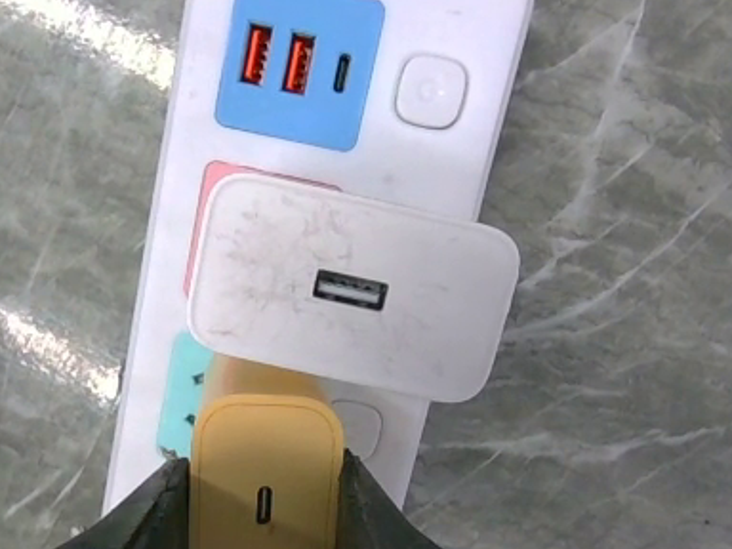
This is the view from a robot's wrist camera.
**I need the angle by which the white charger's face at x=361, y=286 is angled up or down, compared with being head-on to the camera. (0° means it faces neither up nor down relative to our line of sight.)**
7° down

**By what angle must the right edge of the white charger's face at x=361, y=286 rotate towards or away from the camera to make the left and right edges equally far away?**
Turn it 3° towards the camera

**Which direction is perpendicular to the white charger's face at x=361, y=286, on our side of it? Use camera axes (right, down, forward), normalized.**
(0.06, 0.11, -0.99)

